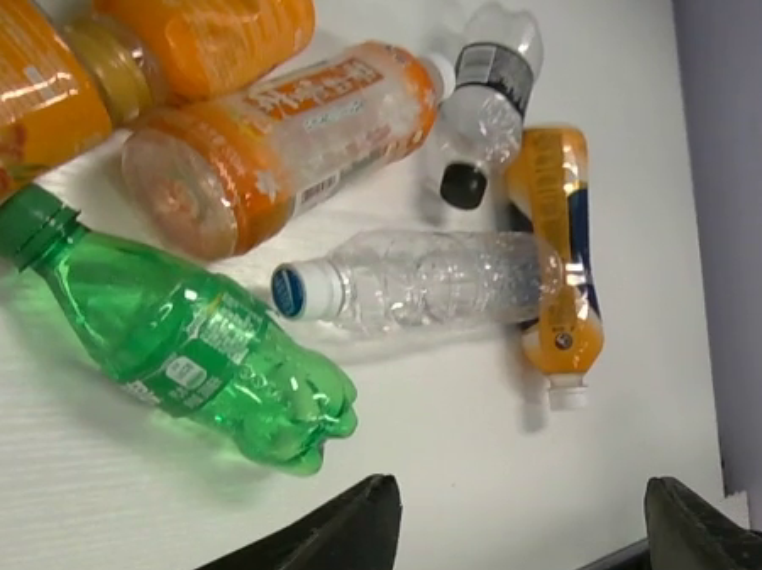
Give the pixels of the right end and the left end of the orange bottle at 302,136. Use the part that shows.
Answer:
450,63 and 147,214
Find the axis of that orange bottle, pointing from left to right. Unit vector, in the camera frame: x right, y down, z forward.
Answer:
x=0.60, y=-0.49, z=0.64
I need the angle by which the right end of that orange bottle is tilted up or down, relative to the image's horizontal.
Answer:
Up by 26 degrees
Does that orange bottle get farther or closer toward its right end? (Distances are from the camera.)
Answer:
Farther
